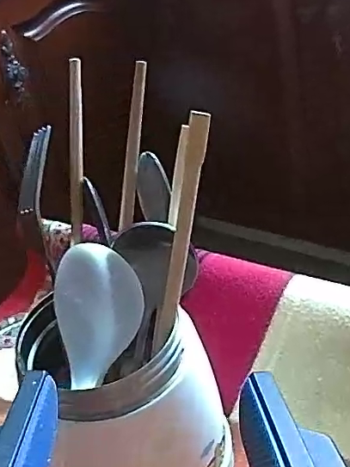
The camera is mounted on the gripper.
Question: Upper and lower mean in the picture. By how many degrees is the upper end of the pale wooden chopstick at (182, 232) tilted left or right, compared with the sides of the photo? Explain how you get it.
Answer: Ends: upper (200, 112); lower (162, 352)
Result: right by 9°

